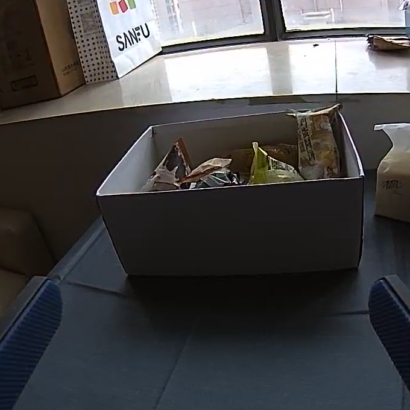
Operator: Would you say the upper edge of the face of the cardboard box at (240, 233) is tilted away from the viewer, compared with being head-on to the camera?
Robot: no
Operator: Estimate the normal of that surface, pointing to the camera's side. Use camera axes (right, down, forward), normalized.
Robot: (-0.17, 0.56, -0.81)
